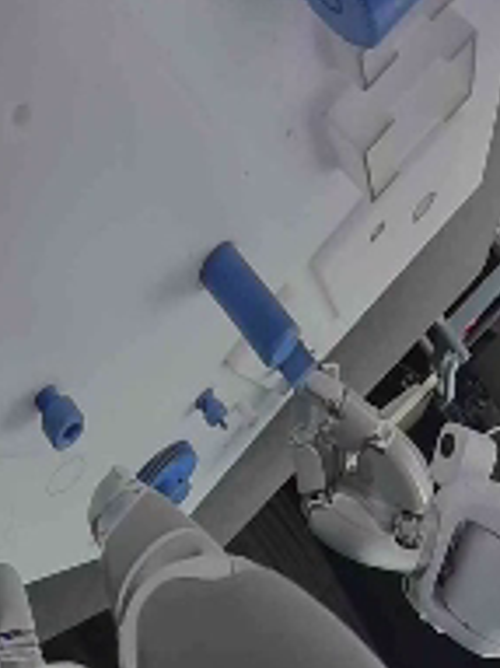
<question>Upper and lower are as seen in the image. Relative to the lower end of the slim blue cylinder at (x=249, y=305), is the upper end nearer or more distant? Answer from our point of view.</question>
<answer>More distant.</answer>
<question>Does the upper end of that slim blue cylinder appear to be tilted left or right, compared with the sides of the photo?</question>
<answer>Left.</answer>
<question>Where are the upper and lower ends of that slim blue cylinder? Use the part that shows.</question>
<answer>(x=209, y=254) and (x=287, y=356)</answer>
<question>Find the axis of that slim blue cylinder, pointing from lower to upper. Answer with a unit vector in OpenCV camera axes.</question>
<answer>[-0.62, -0.69, 0.37]</answer>
